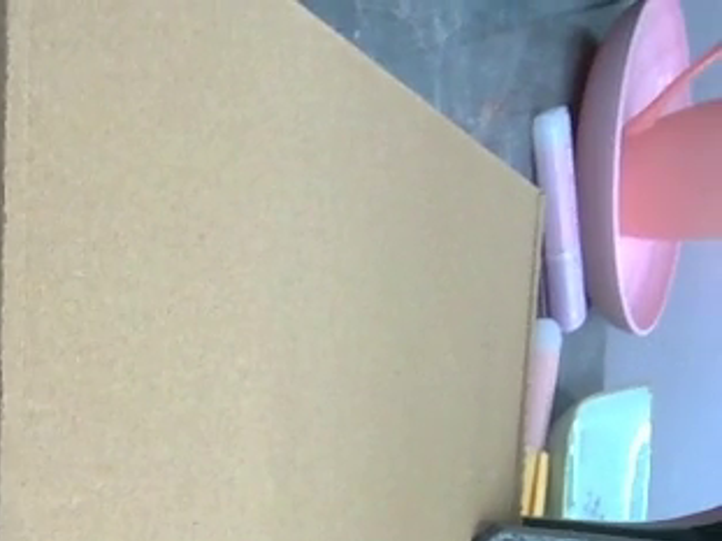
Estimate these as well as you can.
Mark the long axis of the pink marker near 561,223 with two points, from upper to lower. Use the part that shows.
552,109 and 570,331
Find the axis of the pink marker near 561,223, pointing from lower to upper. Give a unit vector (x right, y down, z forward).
(-0.20, -0.96, -0.18)
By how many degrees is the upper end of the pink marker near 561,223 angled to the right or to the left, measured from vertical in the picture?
To the left by 5 degrees
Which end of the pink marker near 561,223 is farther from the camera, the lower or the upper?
The lower end
